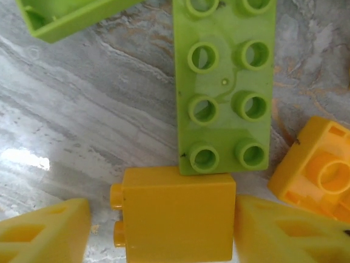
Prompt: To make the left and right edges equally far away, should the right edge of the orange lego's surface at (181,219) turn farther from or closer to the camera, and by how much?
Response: turn it closer to the camera by 8 degrees

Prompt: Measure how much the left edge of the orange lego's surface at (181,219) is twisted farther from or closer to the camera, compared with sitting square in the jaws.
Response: closer by 1 degree

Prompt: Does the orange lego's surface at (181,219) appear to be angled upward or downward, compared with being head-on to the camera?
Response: down

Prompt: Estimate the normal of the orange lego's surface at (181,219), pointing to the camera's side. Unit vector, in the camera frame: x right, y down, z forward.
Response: (0.09, 0.29, -0.95)

